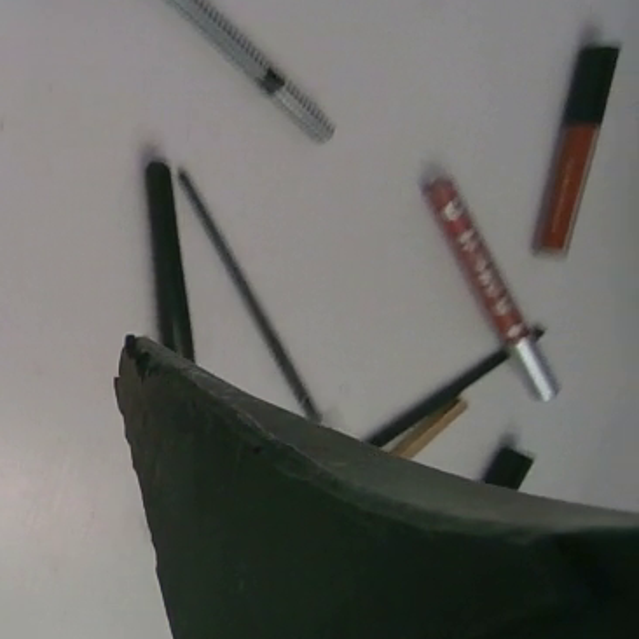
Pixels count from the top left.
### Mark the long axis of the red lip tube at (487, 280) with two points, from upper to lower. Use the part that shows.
(428, 170) and (551, 400)

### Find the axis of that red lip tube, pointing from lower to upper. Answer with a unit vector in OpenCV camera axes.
(-0.39, -0.75, -0.53)

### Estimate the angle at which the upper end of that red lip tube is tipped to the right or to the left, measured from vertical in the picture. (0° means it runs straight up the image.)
28 degrees left

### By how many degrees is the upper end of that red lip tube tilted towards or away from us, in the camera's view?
34 degrees towards

